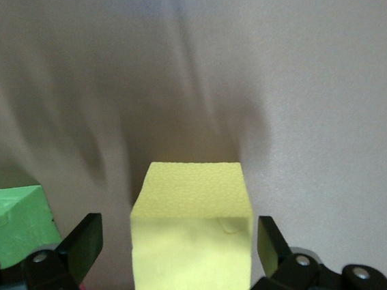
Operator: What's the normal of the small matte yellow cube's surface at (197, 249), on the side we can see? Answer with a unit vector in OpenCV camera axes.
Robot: [-0.03, 0.30, -0.95]
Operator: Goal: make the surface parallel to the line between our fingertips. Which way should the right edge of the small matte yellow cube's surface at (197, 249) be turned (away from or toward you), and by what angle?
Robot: Turn it 1 deg away from me.
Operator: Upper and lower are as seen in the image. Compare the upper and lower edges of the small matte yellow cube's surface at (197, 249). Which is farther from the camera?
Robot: Lower.
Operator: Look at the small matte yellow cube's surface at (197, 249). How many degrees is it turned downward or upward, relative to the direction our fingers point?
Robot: 9 deg down.
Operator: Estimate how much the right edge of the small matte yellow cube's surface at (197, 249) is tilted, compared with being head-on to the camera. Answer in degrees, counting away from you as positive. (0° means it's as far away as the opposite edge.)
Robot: -1
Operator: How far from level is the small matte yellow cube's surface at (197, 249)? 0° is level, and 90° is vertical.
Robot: 4 deg.
